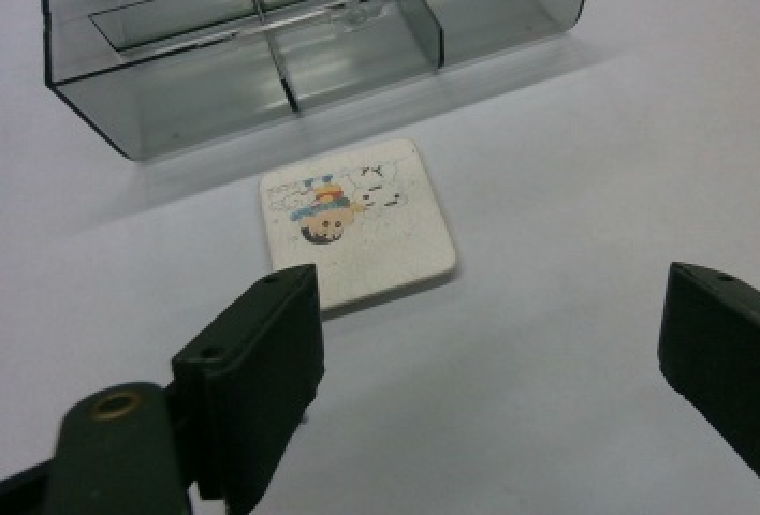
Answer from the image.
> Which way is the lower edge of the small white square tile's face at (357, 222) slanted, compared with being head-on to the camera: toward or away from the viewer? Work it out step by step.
Normal (right, down, forward): x=-0.13, y=-0.42, z=-0.90
Result: toward the viewer
